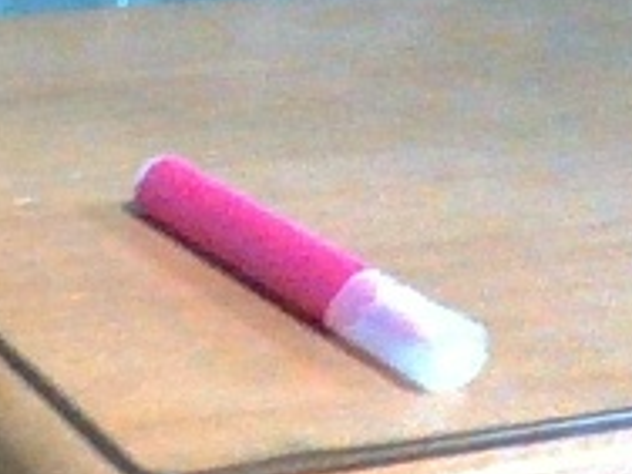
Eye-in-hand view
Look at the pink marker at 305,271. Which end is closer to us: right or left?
the right end
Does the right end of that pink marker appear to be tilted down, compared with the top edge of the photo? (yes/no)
yes
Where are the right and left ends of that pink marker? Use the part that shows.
477,374 and 140,172
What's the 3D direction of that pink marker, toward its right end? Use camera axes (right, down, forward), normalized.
[0.57, 0.36, -0.74]
